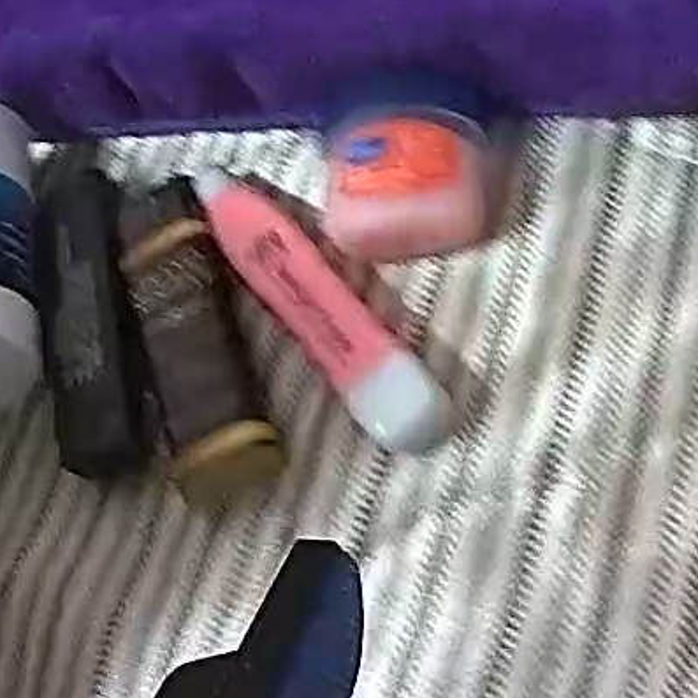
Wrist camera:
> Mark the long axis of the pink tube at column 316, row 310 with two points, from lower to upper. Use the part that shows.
column 433, row 446 and column 203, row 171
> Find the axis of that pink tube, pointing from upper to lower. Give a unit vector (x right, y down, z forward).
[0.53, 0.62, -0.58]
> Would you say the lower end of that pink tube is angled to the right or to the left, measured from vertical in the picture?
Right.
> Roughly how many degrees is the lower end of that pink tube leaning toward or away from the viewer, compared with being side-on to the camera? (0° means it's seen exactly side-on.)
Toward by 40°.
